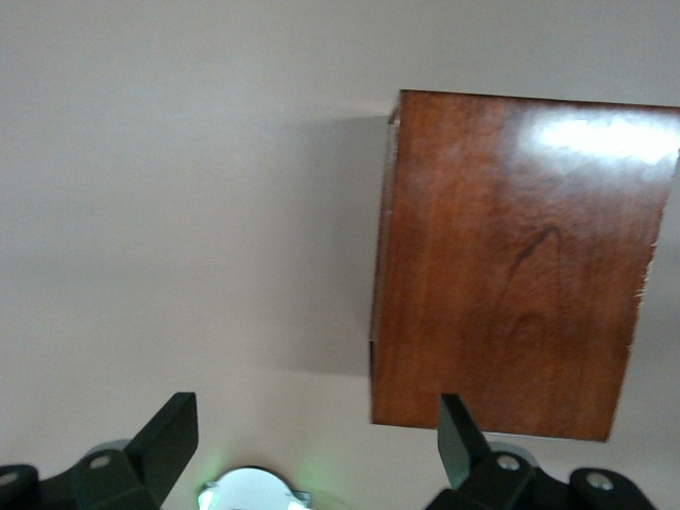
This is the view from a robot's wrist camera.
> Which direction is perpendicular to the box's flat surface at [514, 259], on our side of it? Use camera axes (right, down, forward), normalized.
(-0.06, 0.20, -0.98)
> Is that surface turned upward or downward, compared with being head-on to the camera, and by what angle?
downward by 13°
